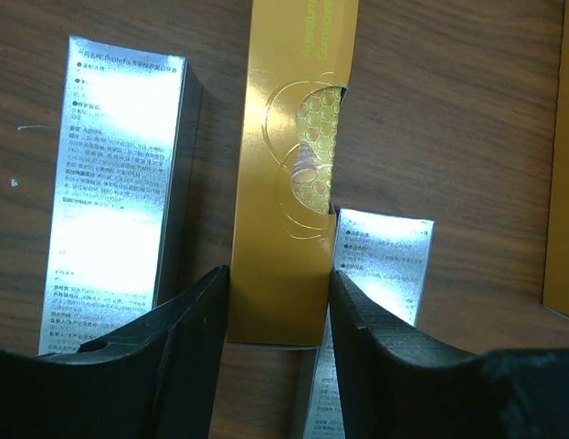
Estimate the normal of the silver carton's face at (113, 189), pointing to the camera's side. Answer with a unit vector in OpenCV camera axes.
(0.08, 0.08, -0.99)

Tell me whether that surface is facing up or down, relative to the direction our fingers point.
up

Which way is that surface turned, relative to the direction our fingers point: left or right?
right

